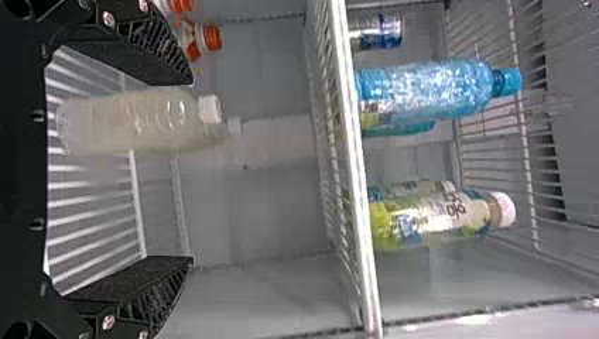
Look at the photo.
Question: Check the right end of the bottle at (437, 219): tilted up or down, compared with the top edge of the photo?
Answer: Up.

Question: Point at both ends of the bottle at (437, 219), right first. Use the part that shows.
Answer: (514, 205) and (371, 231)

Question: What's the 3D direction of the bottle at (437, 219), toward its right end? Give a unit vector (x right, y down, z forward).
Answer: x=0.99, y=-0.16, z=0.02

